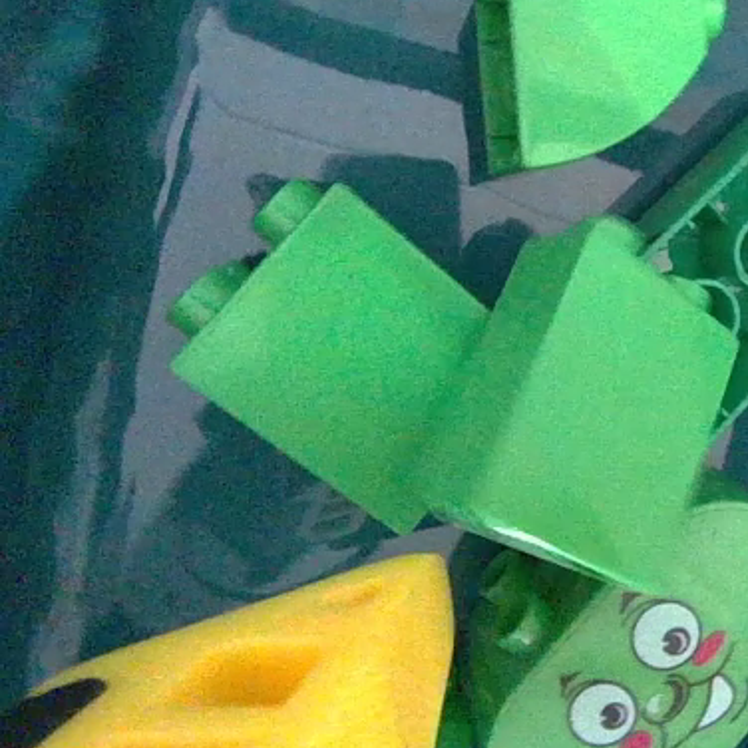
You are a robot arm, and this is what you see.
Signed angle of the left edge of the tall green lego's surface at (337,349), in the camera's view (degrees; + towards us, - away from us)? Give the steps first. Normal (right, down, forward): (-0.02, 0.21, -0.98)
Result: -4
